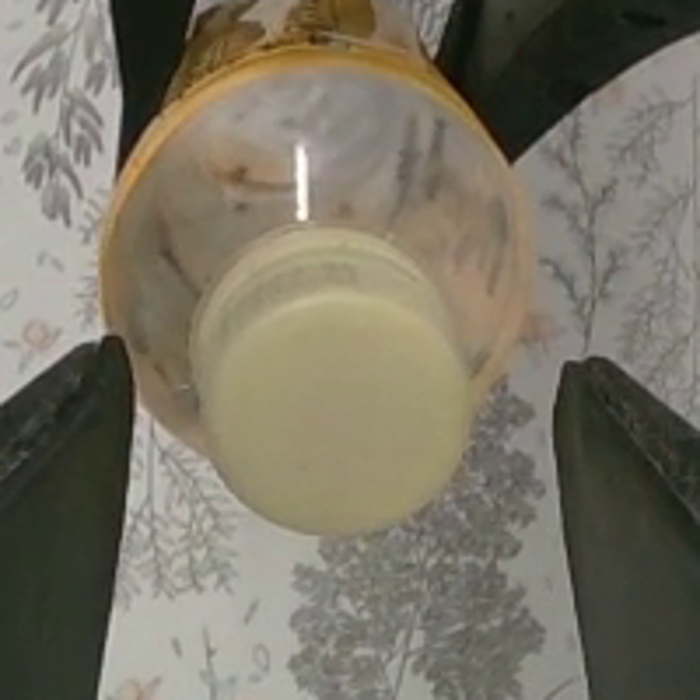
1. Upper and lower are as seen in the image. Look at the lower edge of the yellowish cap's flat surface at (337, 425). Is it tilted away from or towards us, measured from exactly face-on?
Away from us
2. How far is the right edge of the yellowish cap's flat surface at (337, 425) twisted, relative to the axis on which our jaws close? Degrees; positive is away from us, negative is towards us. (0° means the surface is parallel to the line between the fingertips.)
3
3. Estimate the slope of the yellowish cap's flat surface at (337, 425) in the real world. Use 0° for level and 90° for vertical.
38 deg
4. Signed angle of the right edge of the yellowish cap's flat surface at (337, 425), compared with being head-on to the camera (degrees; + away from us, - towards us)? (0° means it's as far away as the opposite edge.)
3
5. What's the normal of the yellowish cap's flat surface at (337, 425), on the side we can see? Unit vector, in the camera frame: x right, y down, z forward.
(0.05, 0.40, -0.91)
